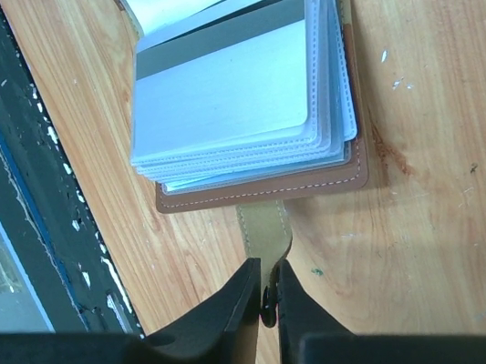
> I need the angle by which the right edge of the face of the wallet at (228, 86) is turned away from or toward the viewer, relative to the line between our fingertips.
Toward the viewer by 30 degrees
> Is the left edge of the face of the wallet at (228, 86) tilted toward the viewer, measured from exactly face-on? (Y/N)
N
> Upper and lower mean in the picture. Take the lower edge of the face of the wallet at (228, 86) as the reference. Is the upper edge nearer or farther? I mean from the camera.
Farther
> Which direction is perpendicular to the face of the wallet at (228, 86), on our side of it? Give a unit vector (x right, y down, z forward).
x=-0.58, y=-0.18, z=-0.79
